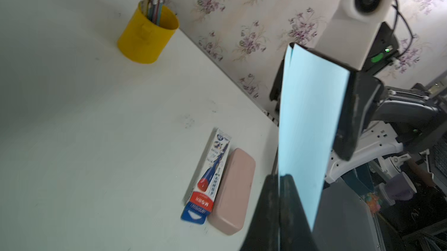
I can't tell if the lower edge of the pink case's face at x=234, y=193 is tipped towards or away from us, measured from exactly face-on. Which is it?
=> Towards us.
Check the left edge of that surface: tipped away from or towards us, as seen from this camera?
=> Towards us.
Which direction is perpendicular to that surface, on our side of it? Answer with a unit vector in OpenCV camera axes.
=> (0.53, -0.52, -0.67)
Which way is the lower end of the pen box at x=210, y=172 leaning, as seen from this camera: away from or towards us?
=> Towards us.
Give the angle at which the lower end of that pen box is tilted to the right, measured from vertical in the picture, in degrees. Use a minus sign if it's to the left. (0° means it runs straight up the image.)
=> -19
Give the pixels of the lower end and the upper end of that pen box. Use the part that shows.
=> x=193, y=222 and x=224, y=131
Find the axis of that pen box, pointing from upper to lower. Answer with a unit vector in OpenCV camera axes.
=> (-0.23, 0.66, -0.71)
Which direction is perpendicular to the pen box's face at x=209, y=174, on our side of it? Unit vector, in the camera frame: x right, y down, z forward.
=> (0.54, -0.53, -0.66)
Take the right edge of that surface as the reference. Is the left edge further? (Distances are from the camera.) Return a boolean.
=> False
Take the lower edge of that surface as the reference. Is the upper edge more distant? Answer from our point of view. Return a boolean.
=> True
